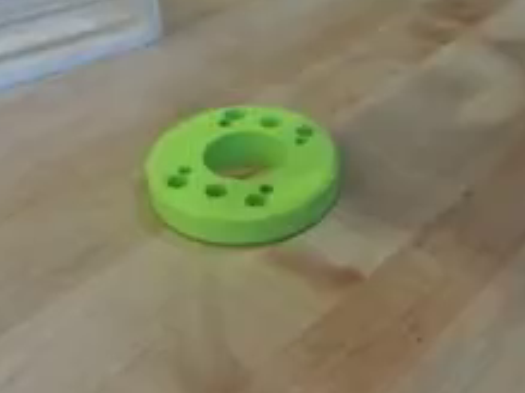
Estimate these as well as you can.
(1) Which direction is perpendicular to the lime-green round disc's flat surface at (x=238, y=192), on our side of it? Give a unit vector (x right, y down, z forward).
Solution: (-0.07, -0.76, -0.65)
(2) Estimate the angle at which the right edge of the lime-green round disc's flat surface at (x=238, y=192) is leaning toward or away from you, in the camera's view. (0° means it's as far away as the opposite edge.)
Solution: 7 degrees toward
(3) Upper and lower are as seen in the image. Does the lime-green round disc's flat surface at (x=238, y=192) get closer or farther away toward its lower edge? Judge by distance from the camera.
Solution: closer
